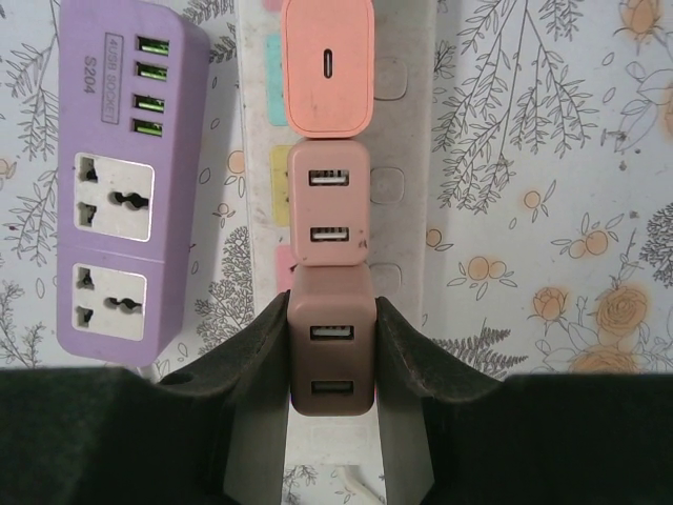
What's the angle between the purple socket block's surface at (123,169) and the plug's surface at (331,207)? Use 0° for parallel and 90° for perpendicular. 2 degrees
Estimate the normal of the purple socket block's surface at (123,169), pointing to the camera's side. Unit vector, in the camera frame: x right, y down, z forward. x=-0.01, y=0.27, z=-0.96
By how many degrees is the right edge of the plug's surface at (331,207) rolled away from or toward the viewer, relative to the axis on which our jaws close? 0 degrees
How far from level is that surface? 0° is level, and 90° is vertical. 2 degrees
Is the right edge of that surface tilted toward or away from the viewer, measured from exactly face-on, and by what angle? toward by 1 degree
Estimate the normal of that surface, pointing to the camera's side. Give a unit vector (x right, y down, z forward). x=-0.01, y=0.24, z=-0.97
